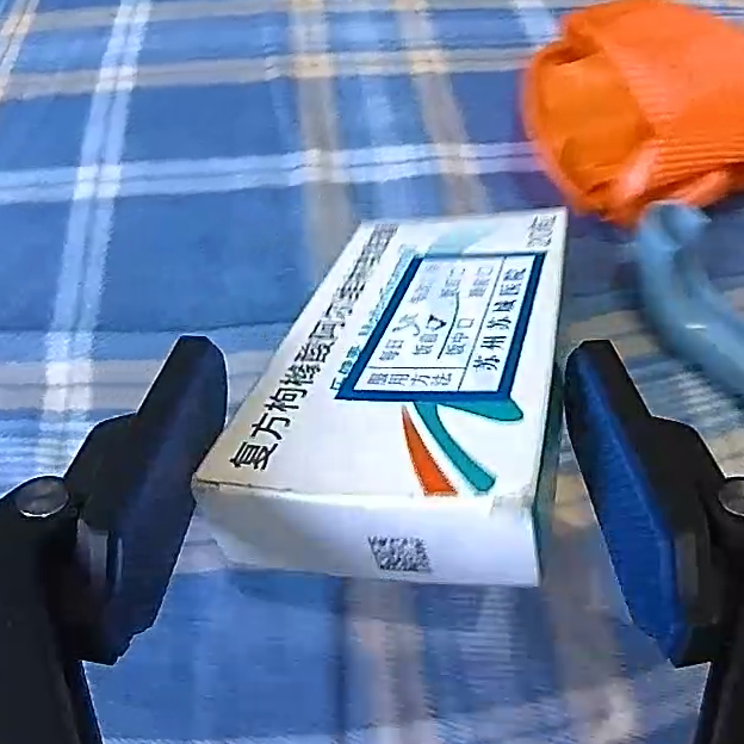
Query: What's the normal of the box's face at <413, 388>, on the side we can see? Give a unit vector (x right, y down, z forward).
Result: x=-0.15, y=-0.78, z=-0.61
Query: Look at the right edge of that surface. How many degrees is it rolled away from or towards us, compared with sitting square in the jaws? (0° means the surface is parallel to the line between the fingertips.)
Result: 8 deg towards.
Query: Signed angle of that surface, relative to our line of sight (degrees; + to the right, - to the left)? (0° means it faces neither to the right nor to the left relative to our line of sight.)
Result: -10
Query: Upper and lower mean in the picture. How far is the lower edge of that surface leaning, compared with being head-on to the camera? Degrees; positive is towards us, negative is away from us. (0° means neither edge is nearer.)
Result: 50
